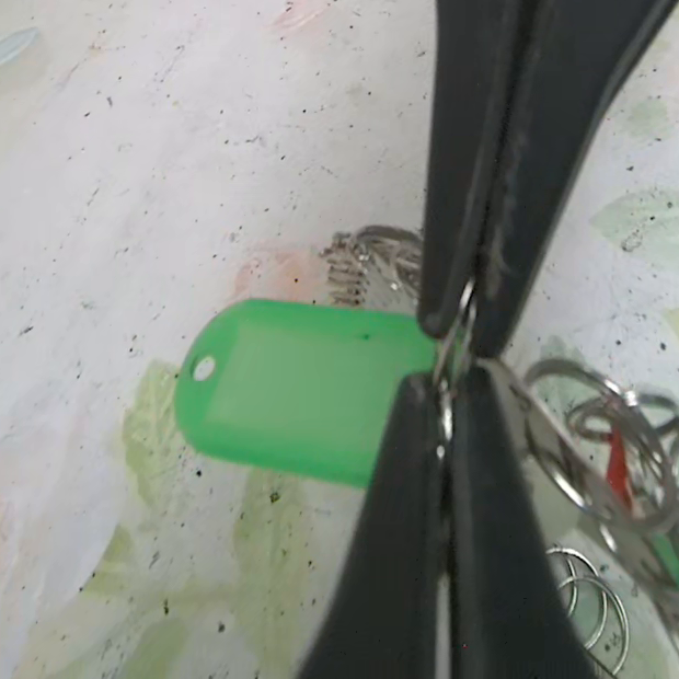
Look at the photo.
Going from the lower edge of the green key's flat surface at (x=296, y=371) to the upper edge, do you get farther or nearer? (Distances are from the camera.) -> farther
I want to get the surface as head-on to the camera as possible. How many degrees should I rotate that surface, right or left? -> turn it right by 27°
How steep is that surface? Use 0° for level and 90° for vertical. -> 8°
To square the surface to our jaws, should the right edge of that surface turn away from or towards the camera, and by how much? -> turn it away from the camera by 16°
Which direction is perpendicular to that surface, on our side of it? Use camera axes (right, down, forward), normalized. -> (-0.39, -0.30, -0.87)
